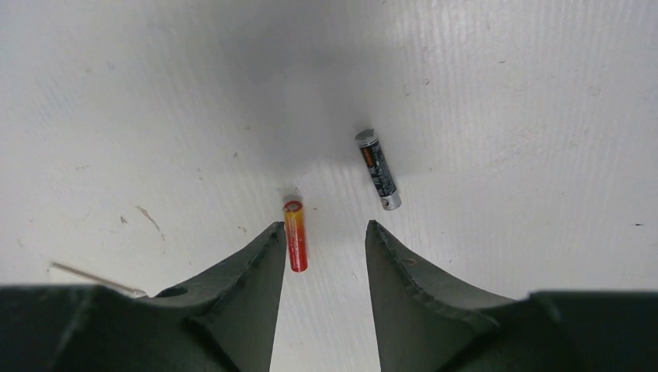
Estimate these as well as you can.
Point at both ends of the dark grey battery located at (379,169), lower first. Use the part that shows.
(394,209) and (363,130)
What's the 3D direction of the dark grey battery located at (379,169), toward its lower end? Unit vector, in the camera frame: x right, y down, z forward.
x=0.39, y=0.81, z=0.43
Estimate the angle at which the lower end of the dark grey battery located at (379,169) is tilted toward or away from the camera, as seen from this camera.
27 deg away.
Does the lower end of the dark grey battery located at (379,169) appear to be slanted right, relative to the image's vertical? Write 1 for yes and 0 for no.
1
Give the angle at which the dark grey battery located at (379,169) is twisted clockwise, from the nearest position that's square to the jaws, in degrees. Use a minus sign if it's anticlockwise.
-25
